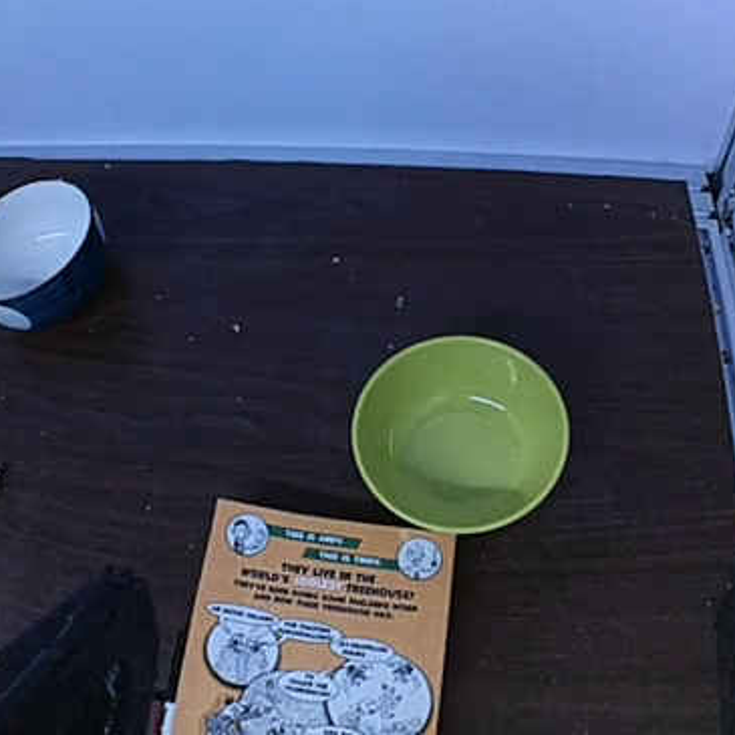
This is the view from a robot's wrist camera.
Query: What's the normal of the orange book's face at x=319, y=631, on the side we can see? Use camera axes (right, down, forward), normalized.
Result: x=-0.05, y=-0.48, z=-0.88
